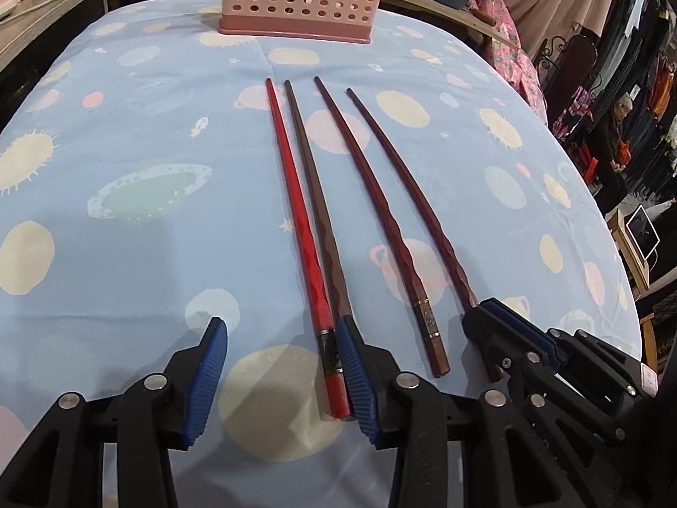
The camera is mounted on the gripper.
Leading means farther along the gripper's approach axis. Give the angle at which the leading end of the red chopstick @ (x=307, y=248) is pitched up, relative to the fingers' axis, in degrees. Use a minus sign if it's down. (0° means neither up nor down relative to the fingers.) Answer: 45
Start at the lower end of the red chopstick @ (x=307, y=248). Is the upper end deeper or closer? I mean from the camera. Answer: Deeper
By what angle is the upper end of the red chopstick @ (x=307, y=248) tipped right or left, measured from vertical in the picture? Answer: Left by 12 degrees
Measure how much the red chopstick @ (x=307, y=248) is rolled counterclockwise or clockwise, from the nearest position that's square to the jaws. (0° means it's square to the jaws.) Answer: Counterclockwise by 12 degrees
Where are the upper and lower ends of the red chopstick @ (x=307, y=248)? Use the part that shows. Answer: (x=267, y=78) and (x=341, y=418)
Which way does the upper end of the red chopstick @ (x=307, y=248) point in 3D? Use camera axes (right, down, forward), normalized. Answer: (-0.23, -0.88, 0.41)
